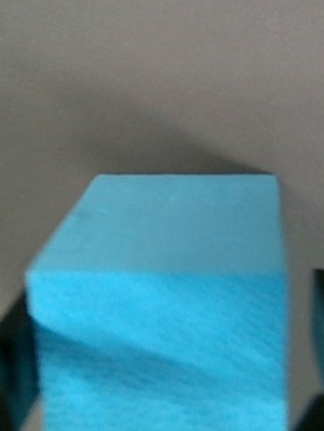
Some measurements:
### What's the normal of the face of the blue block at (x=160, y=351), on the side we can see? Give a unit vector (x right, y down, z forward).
x=-0.14, y=0.39, z=-0.91

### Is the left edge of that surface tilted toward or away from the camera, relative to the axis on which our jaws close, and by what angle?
away by 2 deg

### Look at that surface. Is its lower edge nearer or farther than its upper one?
farther

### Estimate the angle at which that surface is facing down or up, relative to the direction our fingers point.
down by 3 deg

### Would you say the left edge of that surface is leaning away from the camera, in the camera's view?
yes

